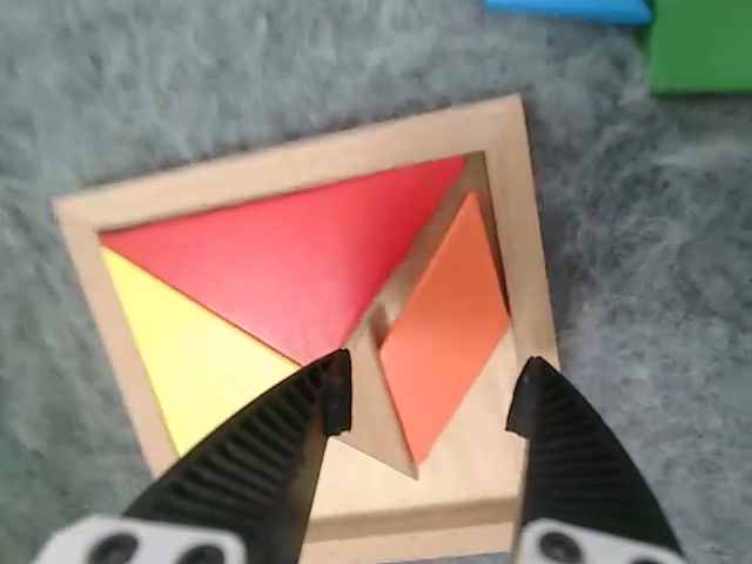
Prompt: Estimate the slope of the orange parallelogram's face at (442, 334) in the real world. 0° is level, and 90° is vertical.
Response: 2 degrees

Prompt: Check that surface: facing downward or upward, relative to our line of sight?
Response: downward

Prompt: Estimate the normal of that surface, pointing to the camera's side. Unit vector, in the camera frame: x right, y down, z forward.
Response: x=-0.08, y=0.28, z=-0.96

